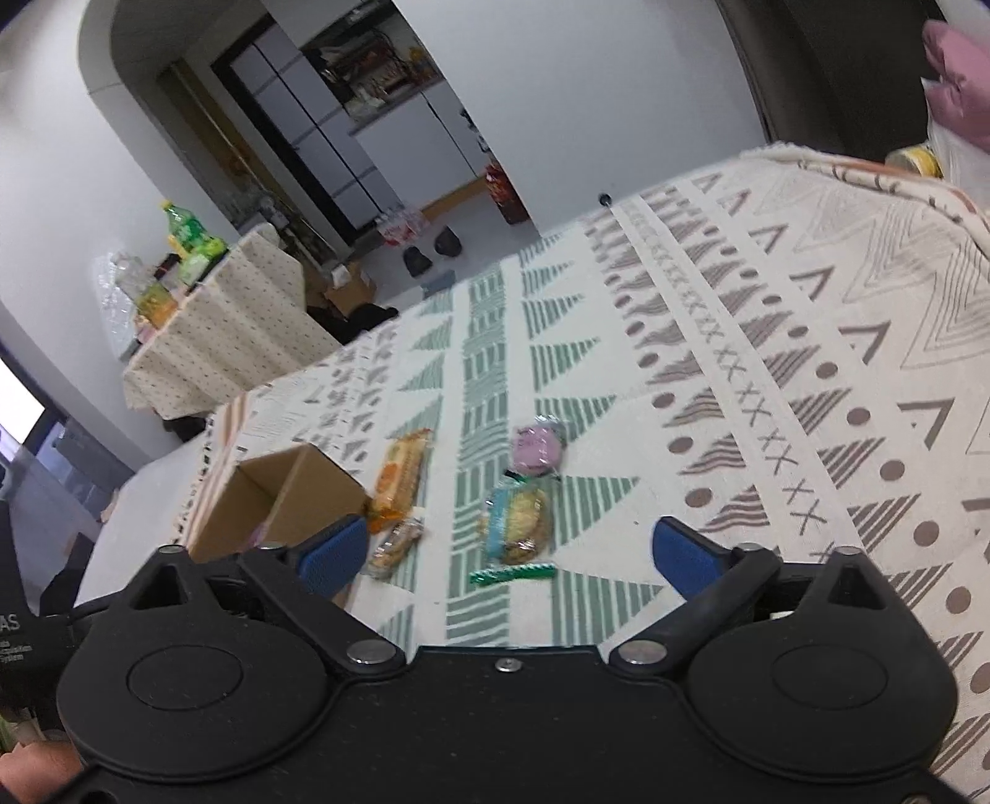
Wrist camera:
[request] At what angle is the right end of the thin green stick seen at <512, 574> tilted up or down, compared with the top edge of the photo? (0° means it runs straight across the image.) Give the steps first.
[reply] Ends: right <557, 568>; left <468, 578>
Result: Up by 6°
